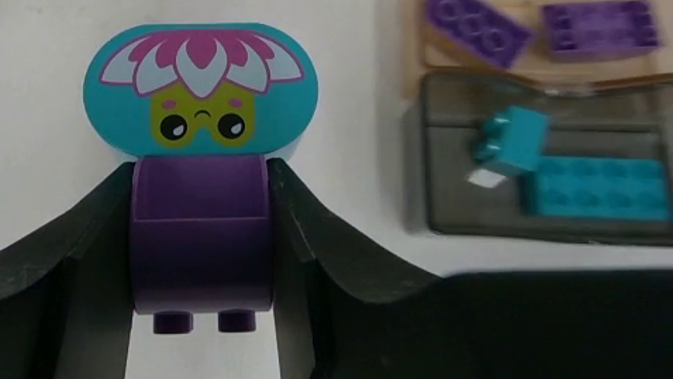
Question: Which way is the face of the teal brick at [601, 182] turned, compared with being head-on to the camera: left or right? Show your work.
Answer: Normal (right, down, forward): (0.11, -0.11, -0.99)
Result: Right

